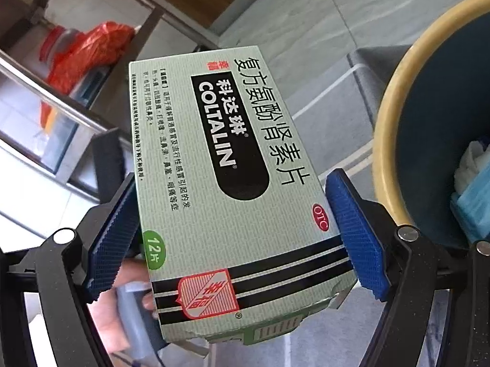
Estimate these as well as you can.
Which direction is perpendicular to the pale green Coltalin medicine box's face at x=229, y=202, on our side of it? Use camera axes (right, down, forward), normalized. x=0.15, y=-0.40, z=-0.90
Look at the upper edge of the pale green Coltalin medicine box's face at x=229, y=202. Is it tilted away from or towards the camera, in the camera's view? away
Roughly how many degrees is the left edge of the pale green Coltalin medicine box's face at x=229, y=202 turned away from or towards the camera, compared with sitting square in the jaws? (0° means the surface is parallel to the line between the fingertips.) 7 degrees towards
